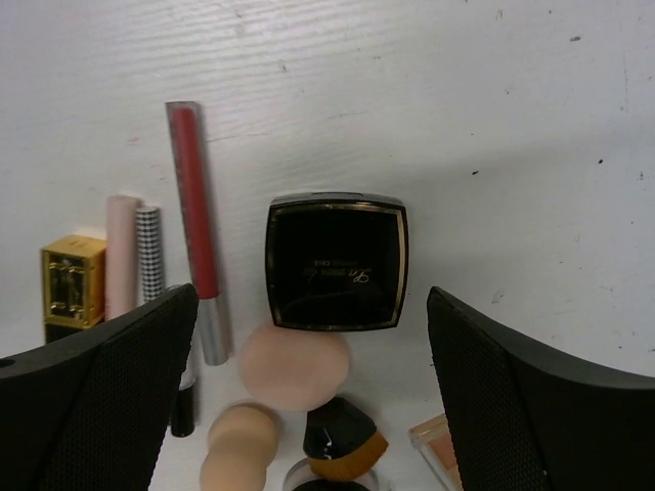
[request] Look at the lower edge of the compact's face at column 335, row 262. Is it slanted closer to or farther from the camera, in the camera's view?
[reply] Farther from the camera.
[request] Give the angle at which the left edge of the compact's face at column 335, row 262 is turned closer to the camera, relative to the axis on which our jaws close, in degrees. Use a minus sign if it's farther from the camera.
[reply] -1
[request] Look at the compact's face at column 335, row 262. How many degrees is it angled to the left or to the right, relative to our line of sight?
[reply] 0 deg.
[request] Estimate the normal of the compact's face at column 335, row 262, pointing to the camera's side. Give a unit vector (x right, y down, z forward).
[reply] (-0.02, 0.29, -0.96)
